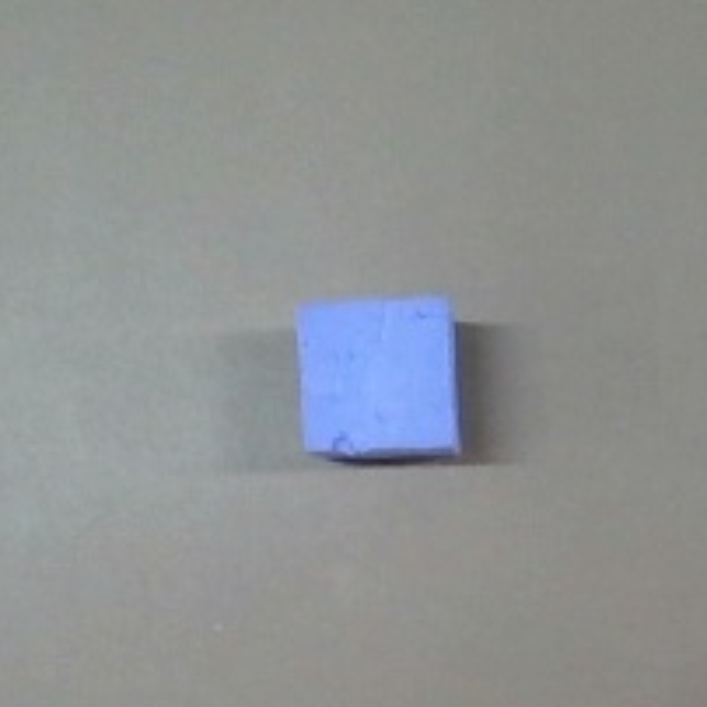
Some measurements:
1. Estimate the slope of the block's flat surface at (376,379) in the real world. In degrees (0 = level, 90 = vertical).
2 degrees
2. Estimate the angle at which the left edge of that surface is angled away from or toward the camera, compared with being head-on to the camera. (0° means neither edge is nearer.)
5 degrees away from the camera
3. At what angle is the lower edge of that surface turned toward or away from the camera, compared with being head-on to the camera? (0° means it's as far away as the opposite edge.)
4 degrees toward the camera
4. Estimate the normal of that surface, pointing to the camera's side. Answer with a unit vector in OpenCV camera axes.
(-0.10, -0.09, -0.99)
